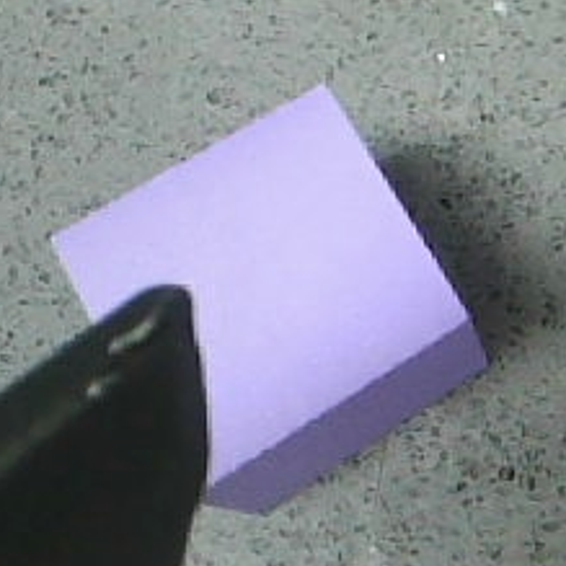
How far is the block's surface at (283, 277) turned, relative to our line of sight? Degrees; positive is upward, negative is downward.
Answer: 12
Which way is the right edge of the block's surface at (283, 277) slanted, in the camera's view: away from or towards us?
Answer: towards
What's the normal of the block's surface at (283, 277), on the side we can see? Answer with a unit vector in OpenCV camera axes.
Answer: x=-0.20, y=-0.20, z=-0.96
